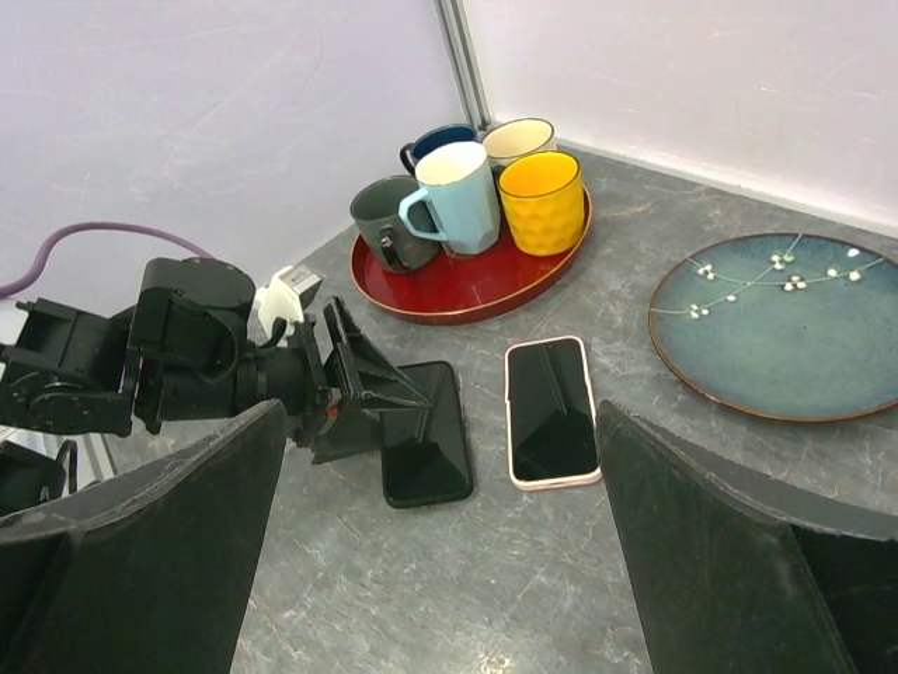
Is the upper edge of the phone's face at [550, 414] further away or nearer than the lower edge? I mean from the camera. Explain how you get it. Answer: Normal (right, down, forward): x=-0.29, y=-0.65, z=-0.70
Result: Further away.
